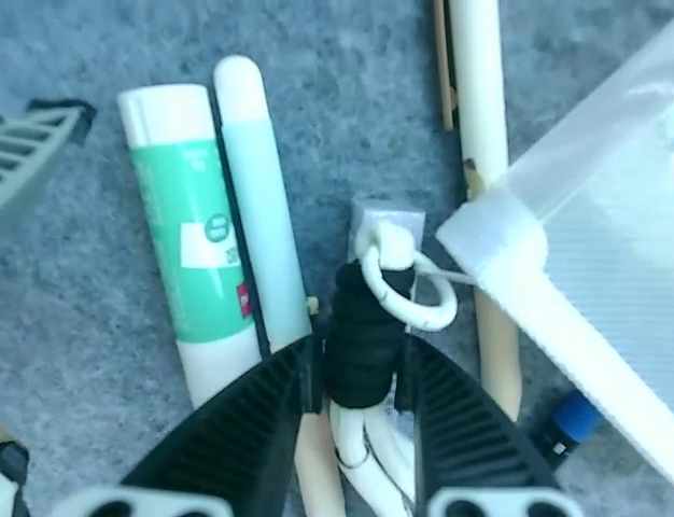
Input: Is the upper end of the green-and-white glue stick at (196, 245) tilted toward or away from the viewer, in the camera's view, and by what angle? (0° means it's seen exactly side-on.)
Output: Toward by 11°.
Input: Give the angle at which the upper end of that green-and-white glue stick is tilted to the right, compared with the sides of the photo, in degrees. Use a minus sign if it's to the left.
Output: -13
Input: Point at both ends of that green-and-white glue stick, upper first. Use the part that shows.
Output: (158, 85) and (232, 396)
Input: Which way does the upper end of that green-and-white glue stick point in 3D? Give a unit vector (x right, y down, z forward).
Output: x=-0.15, y=-0.95, z=-0.26
